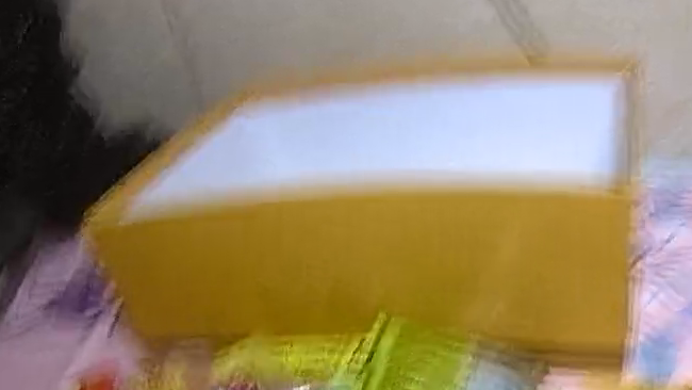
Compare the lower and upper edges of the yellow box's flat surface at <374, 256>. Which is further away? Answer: lower
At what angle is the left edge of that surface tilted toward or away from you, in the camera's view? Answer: 23° away
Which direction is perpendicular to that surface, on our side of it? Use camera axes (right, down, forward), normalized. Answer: x=-0.37, y=0.45, z=-0.81
